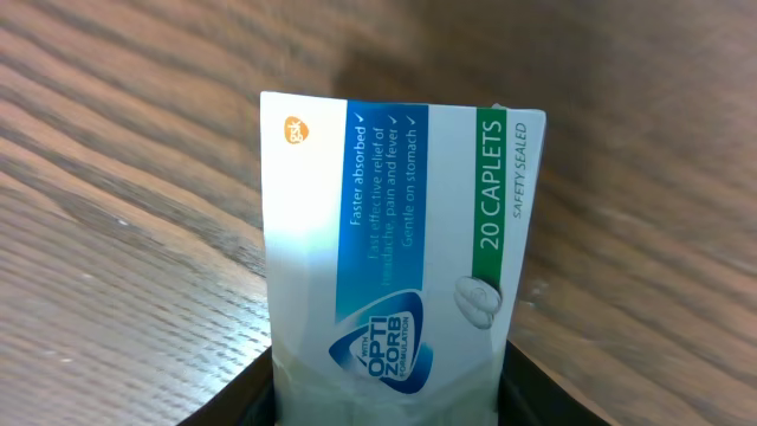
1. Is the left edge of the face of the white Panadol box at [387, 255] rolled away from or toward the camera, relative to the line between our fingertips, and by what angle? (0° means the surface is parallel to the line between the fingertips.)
Away by 1 degree.
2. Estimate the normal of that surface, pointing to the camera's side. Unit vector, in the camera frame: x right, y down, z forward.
x=-0.03, y=0.06, z=-1.00
